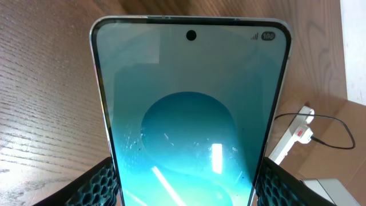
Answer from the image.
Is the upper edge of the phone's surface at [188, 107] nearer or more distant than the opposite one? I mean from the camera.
nearer

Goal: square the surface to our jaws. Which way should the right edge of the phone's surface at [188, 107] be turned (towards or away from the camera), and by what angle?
turn it away from the camera by 2°

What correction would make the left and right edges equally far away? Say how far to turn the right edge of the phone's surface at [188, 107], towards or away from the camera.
turn it away from the camera by 1°

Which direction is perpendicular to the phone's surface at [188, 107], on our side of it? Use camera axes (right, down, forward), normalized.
x=-0.04, y=0.41, z=-0.91

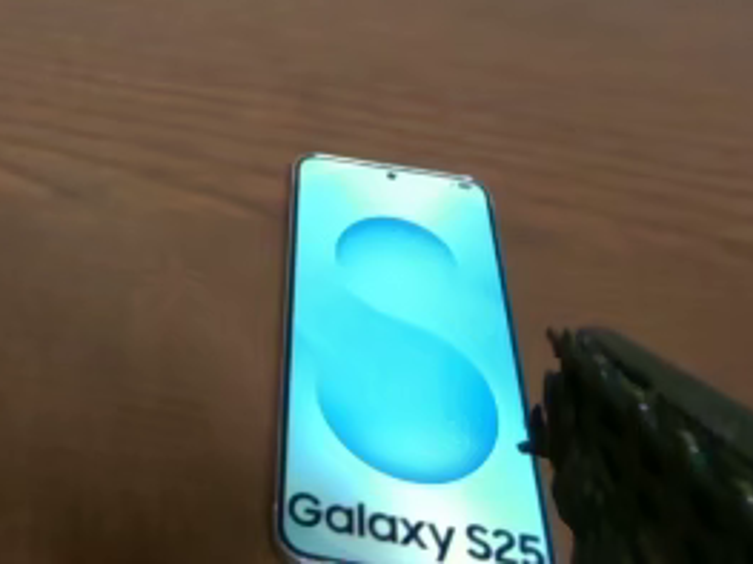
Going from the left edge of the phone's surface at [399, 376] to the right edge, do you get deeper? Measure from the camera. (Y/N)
Y

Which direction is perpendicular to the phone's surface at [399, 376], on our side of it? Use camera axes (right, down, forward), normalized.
x=0.24, y=-0.64, z=-0.73

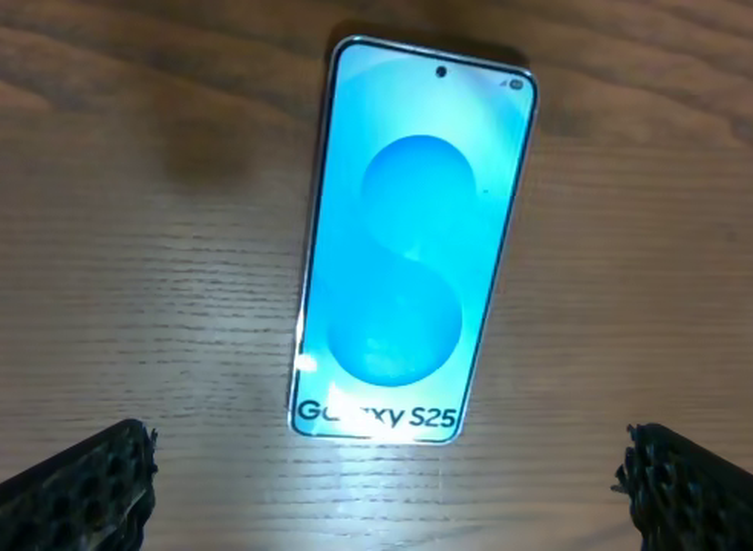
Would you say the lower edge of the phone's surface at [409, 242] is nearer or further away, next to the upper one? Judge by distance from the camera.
further away

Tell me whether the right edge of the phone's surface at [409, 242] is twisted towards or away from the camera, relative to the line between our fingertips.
away from the camera

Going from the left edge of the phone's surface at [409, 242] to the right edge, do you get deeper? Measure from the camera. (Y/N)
Y

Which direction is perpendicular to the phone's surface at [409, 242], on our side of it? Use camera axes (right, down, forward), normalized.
x=0.13, y=0.32, z=-0.94

